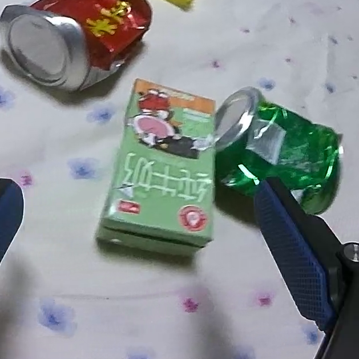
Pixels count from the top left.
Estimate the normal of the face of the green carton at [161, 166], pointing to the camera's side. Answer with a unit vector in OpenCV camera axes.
x=0.33, y=-0.45, z=-0.83

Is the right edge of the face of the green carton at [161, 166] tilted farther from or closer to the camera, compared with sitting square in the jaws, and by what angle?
farther by 12 degrees

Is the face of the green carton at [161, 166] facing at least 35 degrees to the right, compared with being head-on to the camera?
no

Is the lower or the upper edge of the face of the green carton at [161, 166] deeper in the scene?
upper

